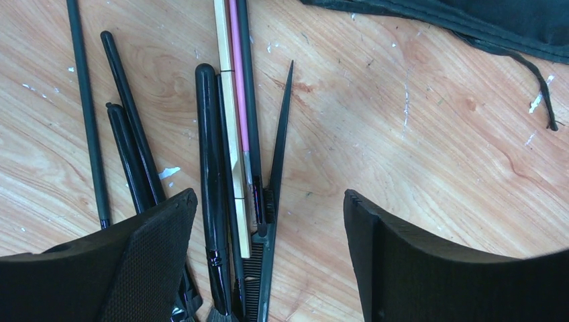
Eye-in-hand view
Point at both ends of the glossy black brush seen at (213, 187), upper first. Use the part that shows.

(204, 64) and (222, 319)

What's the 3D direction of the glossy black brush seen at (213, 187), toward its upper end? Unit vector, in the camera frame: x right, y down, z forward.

[-0.01, -0.97, -0.24]

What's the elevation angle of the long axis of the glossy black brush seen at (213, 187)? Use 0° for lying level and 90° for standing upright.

0°

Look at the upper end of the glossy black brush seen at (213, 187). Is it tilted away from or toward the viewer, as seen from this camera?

Toward

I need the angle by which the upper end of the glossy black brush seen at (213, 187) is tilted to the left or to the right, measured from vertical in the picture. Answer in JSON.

{"direction": "left", "degrees": 4}

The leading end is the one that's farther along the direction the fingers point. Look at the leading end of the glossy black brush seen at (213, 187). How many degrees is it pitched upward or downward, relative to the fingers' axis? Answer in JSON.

{"direction": "up", "degrees": 54}

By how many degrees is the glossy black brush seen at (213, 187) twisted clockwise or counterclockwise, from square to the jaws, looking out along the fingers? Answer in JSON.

{"direction": "CCW", "degrees": 1}

